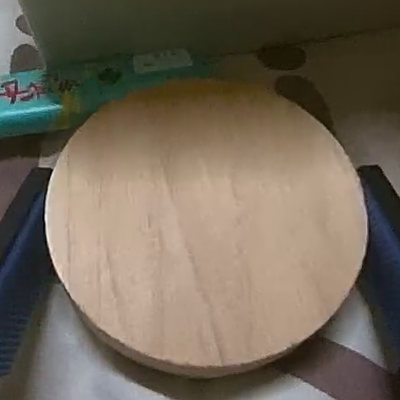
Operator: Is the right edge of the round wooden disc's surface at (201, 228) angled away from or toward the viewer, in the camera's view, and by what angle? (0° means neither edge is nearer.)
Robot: 1° away.
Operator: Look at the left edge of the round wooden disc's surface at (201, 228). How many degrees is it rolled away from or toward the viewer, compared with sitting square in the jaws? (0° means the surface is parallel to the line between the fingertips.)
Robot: 0°.
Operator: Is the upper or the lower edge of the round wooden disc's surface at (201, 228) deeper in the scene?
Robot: Upper.
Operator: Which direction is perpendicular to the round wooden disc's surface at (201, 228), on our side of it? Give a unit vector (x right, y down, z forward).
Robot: (0.02, -0.42, -0.91)
